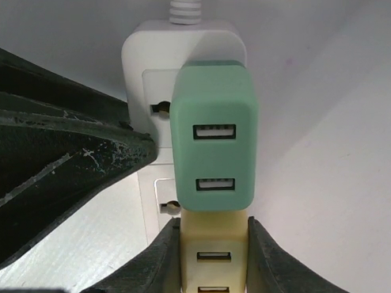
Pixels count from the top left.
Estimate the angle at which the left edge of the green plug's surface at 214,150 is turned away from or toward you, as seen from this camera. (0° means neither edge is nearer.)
0 deg

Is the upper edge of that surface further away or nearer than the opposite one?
nearer

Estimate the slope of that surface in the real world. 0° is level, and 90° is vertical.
3 deg

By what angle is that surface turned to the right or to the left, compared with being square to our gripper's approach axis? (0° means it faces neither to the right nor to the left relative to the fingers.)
0 deg

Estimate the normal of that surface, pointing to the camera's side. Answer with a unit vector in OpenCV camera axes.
x=-0.05, y=0.40, z=-0.91

